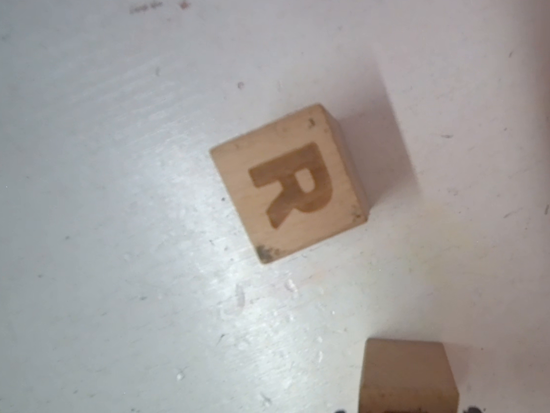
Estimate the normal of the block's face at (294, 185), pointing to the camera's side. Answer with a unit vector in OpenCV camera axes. [-0.30, 0.10, -0.95]
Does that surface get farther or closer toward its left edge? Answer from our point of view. farther
